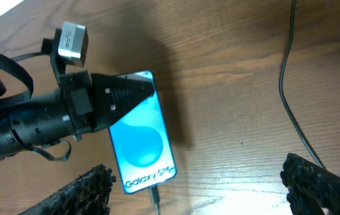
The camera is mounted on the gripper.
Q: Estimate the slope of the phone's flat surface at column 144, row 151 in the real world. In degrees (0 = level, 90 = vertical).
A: 42 degrees
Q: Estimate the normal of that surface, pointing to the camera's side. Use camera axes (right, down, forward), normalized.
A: (0.25, -0.13, -0.96)
